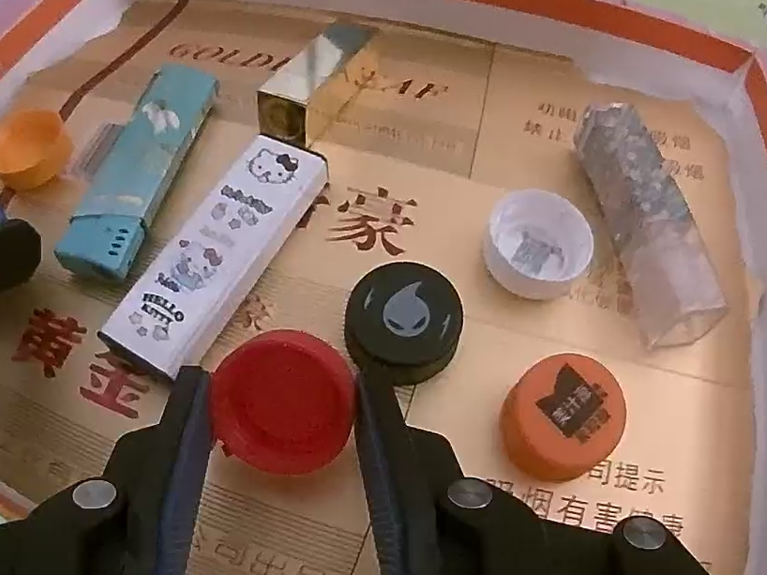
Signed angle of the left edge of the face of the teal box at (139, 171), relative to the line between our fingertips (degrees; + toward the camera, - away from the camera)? 4
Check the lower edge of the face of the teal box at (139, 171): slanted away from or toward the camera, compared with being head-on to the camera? toward the camera
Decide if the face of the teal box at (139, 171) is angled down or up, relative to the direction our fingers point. up
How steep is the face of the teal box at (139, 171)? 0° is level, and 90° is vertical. 12°
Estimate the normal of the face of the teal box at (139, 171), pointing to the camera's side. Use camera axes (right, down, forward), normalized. x=0.22, y=-0.42, z=-0.88
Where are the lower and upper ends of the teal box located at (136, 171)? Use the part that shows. (83, 279) and (194, 65)
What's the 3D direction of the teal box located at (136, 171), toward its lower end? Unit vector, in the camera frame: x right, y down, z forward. x=-0.19, y=0.87, z=-0.46
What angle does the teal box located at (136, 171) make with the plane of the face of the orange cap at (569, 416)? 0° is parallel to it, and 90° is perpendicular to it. 1°
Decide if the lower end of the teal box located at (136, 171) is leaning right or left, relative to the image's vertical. left
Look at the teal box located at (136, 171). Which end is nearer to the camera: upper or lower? the lower end
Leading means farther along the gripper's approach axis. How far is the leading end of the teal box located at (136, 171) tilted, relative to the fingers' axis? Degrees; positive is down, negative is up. -44
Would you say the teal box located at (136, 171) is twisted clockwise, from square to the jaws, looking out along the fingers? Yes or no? yes
